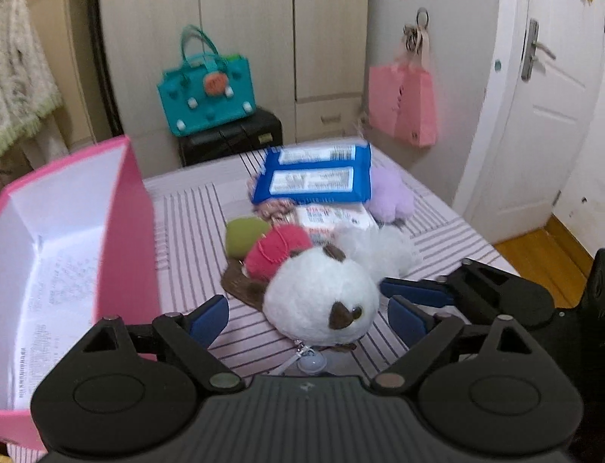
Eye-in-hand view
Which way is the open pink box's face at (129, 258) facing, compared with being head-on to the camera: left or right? right
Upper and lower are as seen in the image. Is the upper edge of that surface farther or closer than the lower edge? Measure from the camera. farther
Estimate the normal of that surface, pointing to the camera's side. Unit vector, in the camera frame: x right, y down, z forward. x=0.91, y=-0.26, z=0.31
